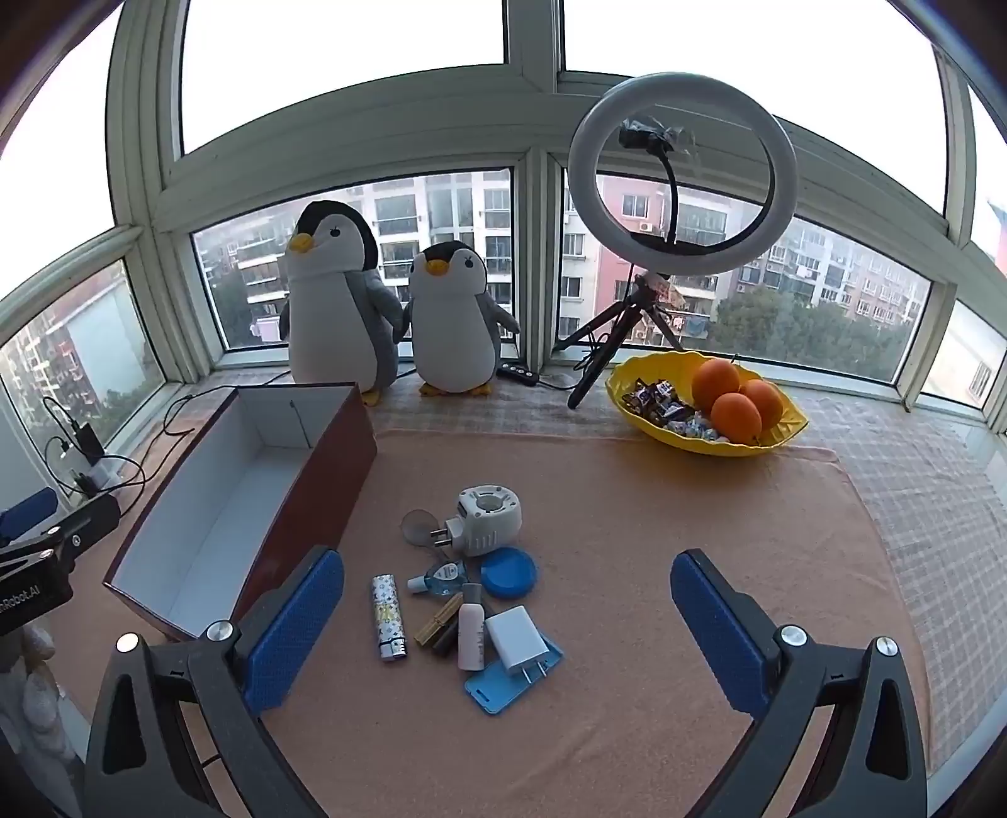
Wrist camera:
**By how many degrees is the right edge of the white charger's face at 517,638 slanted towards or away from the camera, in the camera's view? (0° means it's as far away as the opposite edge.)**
away by 1°

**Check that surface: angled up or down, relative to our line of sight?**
up

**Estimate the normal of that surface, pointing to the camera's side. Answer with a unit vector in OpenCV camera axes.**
[-0.01, -0.82, -0.57]

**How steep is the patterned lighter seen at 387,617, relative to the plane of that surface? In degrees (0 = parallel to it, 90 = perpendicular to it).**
3°

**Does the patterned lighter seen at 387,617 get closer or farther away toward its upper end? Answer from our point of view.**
farther away

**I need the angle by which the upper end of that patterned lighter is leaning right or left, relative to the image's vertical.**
left by 10°

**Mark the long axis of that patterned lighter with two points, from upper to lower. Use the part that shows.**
381,574 and 395,660

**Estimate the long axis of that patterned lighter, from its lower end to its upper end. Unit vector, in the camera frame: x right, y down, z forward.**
[-0.30, -0.58, 0.76]

